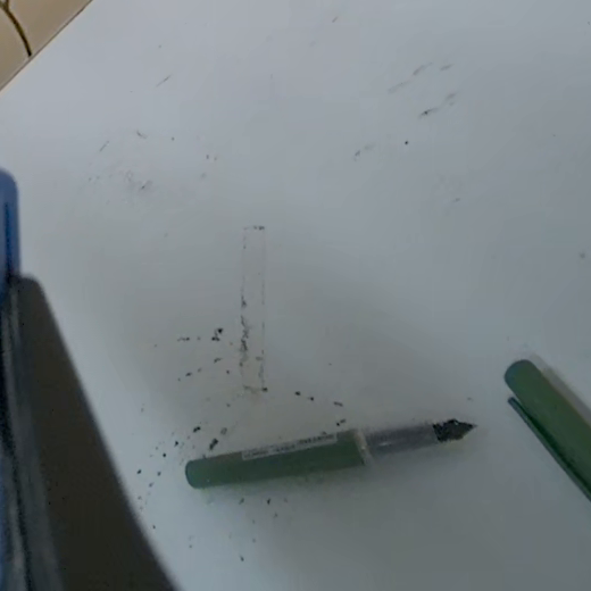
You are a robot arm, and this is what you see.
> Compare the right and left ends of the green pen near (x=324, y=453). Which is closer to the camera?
The right end
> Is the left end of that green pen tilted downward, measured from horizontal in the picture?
Yes
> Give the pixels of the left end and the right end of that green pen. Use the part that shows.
(x=186, y=476) and (x=474, y=427)
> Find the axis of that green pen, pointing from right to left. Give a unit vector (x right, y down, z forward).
(-0.93, 0.30, 0.23)
